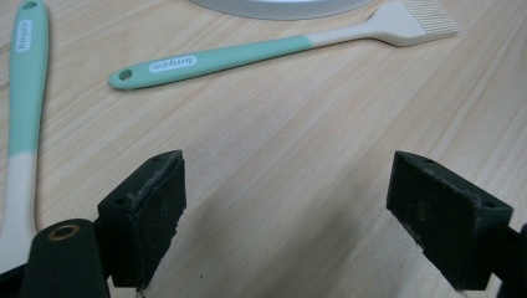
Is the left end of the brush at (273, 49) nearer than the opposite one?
yes
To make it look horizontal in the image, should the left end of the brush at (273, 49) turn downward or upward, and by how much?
turn it 11° upward
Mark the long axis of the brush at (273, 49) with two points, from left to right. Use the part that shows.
(108, 82) and (460, 12)
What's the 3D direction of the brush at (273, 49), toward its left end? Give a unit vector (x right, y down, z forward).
[-0.95, 0.25, -0.16]
